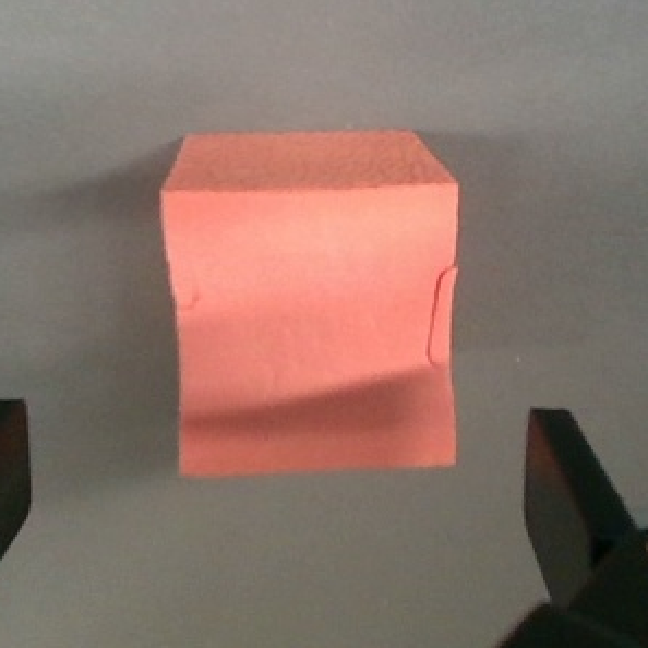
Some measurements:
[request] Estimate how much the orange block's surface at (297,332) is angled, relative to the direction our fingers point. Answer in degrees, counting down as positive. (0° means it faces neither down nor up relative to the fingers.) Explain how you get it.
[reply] Normal (right, down, forward): x=0.05, y=0.36, z=-0.93
Fingers: x=0.01, y=-0.30, z=0.95
Result: 3
